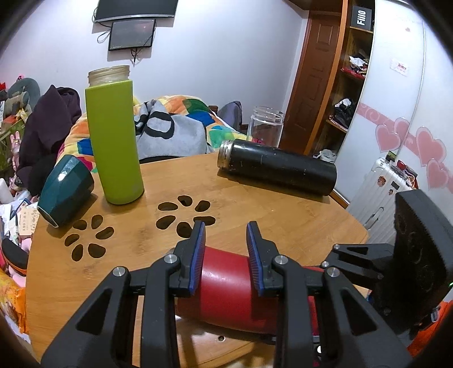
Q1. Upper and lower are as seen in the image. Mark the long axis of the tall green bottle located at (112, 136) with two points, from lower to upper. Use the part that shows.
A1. (127, 203) and (107, 67)

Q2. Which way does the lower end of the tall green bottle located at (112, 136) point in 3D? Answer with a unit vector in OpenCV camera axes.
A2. x=-0.10, y=0.82, z=0.56

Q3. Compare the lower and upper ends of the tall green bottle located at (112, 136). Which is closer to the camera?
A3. Upper

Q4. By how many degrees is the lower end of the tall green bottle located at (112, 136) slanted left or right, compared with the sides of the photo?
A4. 8 degrees right

